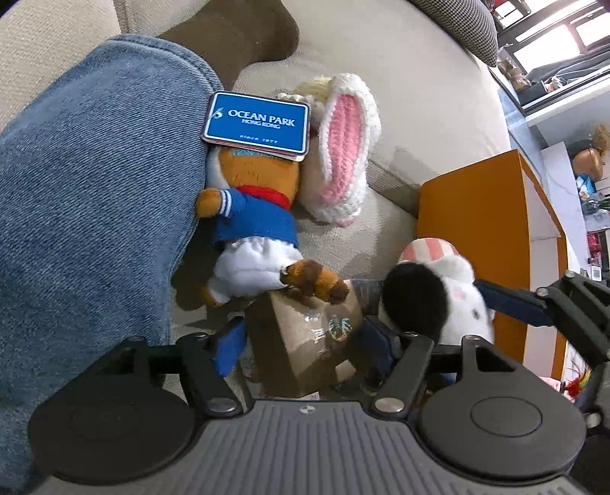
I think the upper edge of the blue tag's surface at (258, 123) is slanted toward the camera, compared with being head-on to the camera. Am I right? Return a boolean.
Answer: False
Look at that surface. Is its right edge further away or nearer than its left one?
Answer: Further away
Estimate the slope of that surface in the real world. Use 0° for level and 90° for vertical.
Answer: 4 degrees
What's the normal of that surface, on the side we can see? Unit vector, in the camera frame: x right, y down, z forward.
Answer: [0.35, -0.18, -0.92]
